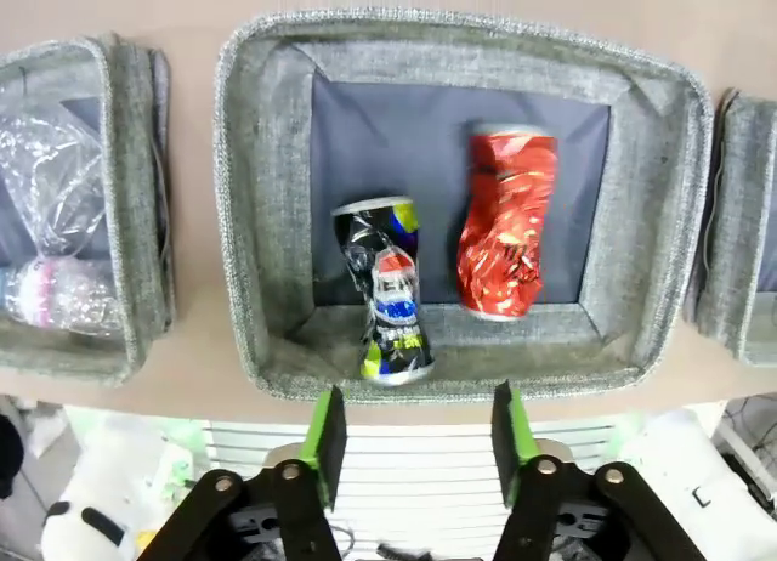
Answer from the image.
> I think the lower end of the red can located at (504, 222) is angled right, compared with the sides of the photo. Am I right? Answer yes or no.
No
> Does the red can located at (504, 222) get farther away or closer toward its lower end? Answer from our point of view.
Farther away
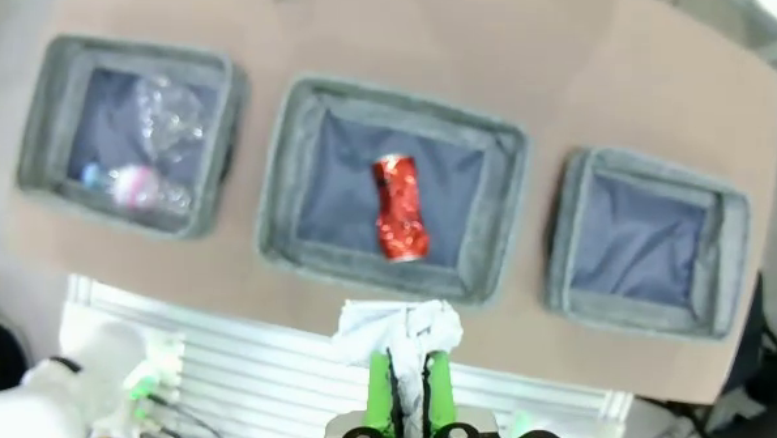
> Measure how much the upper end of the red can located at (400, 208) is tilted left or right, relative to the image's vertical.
6° left
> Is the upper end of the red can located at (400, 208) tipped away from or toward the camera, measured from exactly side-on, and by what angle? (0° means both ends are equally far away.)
5° toward the camera
